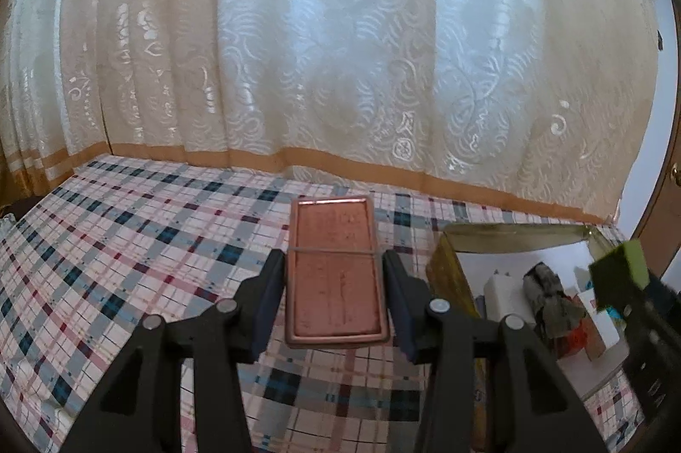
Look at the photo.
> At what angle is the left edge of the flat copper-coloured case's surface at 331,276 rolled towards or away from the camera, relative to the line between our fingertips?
Away by 4°
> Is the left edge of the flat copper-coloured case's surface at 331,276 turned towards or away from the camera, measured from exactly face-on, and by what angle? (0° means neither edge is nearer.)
Away by 4°
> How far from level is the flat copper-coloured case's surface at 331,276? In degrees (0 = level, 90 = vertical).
18°
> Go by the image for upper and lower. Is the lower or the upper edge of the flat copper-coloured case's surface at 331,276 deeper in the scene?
Upper
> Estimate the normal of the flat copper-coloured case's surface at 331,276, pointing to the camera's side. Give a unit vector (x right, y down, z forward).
x=-0.04, y=-0.56, z=-0.83
